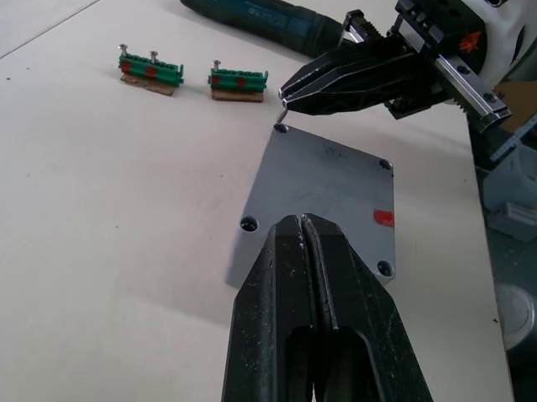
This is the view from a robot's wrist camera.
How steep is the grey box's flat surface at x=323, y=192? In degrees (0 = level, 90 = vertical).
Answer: 3 deg
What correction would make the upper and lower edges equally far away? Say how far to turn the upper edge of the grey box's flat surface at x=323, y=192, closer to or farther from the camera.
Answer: turn it 37 deg closer to the camera
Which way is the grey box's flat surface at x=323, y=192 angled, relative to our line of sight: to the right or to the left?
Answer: to the right
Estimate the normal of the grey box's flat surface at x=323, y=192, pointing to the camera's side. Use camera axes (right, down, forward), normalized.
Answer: (0.22, -0.54, -0.81)
